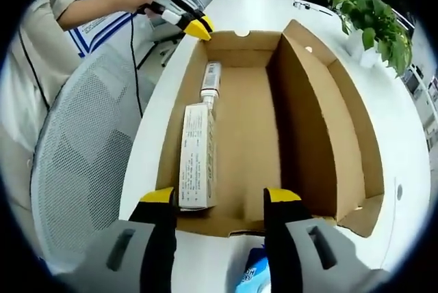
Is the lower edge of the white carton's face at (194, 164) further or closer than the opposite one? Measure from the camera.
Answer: Closer
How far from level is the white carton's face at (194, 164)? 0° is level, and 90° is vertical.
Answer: 4 degrees
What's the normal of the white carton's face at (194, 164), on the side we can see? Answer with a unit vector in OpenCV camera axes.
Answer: (-0.06, -0.36, -0.93)
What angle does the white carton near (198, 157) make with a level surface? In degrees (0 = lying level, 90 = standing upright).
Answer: 0 degrees
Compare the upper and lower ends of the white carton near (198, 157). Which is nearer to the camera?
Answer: The lower end
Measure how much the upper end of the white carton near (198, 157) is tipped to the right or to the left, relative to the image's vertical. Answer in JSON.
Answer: {"direction": "right", "degrees": 3}
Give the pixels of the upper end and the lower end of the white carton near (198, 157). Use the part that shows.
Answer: (203, 103) and (196, 210)
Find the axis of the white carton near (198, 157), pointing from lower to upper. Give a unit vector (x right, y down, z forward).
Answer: (0.01, -0.93, 0.37)
